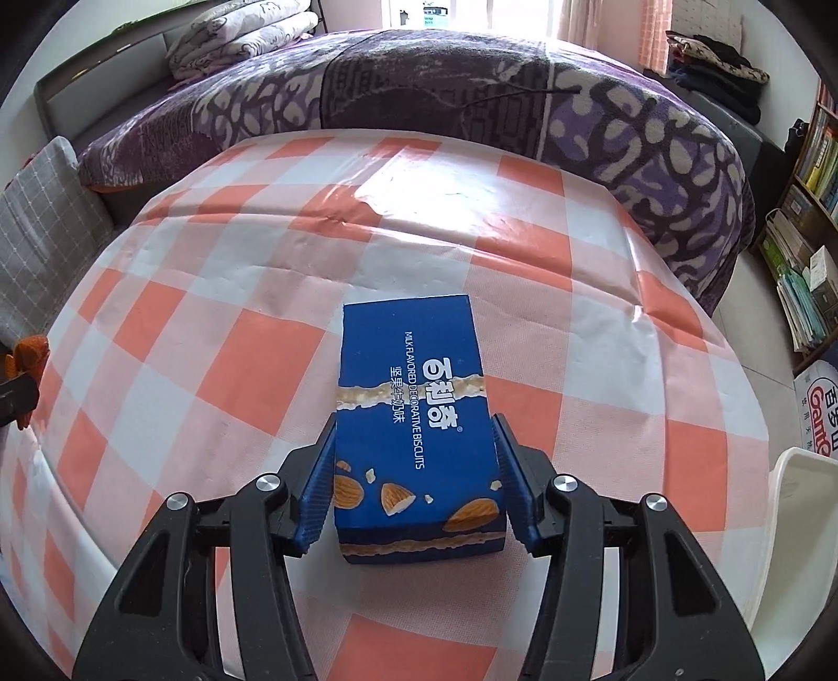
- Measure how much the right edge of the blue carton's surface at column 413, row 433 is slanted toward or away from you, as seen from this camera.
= toward by 2 deg
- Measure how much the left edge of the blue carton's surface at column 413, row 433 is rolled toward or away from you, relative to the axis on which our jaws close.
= away by 1 deg
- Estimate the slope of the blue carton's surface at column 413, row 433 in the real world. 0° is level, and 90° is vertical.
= 2 deg
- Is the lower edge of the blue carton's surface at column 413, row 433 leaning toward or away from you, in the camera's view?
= toward
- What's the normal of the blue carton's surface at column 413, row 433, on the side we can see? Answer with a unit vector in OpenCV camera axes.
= x=-0.02, y=-0.56, z=-0.83
